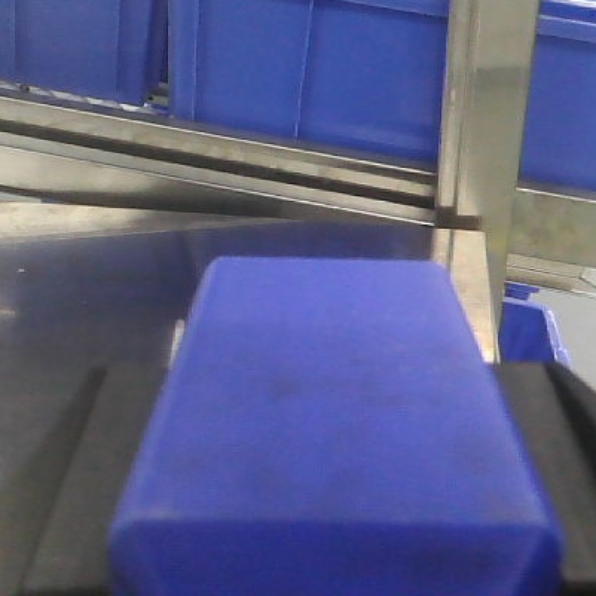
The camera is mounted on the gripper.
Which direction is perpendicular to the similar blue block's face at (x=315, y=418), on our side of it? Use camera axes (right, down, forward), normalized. x=-0.03, y=-0.87, z=-0.50
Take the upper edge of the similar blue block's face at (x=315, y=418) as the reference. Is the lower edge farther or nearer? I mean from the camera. Nearer
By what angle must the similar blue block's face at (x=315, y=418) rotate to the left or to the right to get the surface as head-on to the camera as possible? Turn it to the right by 2°
